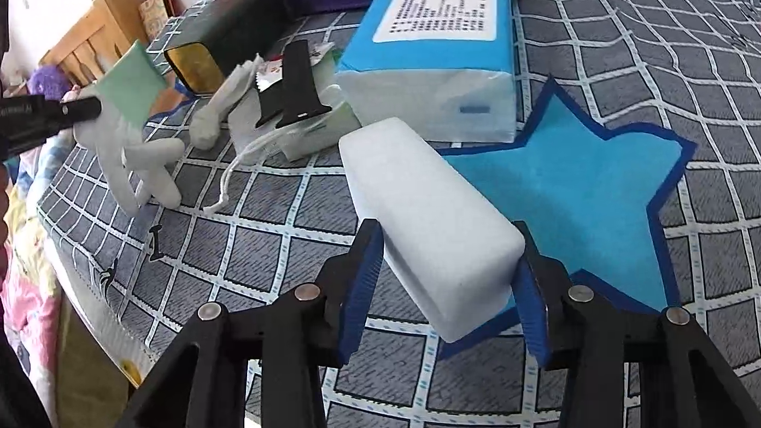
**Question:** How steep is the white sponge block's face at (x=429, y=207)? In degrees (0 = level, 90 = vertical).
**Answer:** 10 deg

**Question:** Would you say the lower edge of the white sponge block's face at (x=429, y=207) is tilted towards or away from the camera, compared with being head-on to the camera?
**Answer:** Towards

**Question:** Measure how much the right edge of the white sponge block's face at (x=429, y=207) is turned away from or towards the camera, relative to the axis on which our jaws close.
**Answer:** Towards by 7 deg

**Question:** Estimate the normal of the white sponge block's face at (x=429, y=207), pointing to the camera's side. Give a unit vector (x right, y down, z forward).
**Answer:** (-0.25, -0.60, -0.76)

